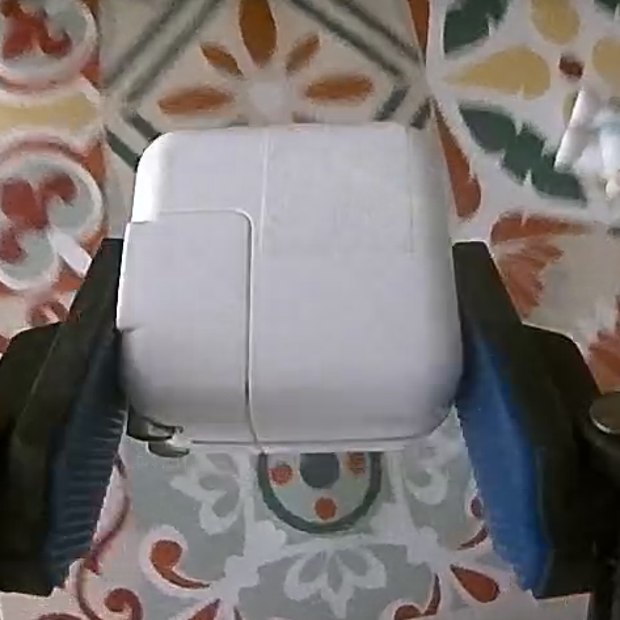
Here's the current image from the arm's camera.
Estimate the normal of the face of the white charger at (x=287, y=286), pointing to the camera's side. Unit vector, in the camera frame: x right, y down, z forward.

(0.01, -0.14, -0.99)

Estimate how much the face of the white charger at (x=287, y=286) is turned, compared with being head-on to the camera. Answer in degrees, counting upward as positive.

10

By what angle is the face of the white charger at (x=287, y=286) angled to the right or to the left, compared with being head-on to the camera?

To the left by 1 degree

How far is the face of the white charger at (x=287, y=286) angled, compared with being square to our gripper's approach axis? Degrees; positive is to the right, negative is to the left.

-2

